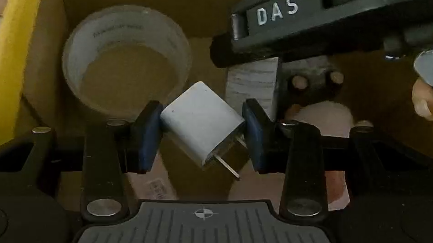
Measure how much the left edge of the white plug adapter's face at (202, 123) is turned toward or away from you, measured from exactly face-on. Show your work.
Normal (right, down, forward): (-0.06, -0.41, -0.91)
Result: Away from me by 6 degrees

